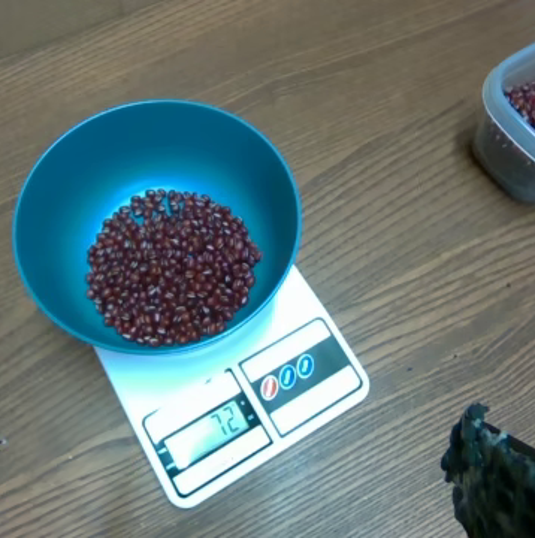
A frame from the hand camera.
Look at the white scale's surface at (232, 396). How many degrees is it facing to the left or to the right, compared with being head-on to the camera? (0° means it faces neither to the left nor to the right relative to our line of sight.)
Right by 3°.

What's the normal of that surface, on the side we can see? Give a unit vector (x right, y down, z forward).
[0.13, -0.31, -0.94]

